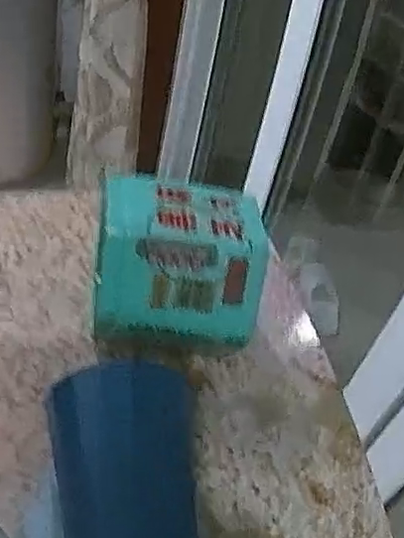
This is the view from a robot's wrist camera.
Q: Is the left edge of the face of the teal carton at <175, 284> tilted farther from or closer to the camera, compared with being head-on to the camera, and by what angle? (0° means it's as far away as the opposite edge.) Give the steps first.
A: Normal (right, down, forward): [0.16, 0.20, -0.97]
Result: closer by 7 degrees
